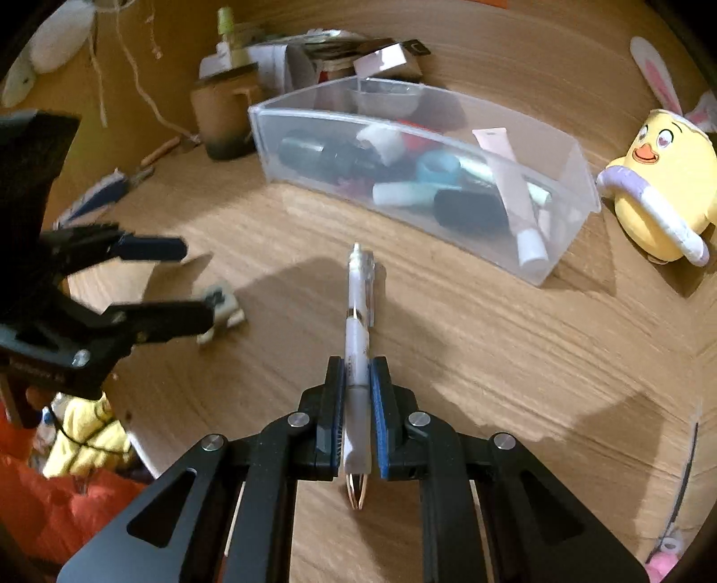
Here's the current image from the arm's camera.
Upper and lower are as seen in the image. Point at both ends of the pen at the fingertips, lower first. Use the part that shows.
(354, 509) and (359, 243)
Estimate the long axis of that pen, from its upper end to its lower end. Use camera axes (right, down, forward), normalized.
x=-0.01, y=0.77, z=-0.64
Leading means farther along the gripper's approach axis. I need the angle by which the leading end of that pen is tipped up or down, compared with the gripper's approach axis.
37° up
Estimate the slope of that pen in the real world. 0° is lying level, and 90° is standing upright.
2°
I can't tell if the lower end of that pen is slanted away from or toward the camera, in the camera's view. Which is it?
toward the camera
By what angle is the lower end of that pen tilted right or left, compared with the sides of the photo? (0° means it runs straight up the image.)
1° left
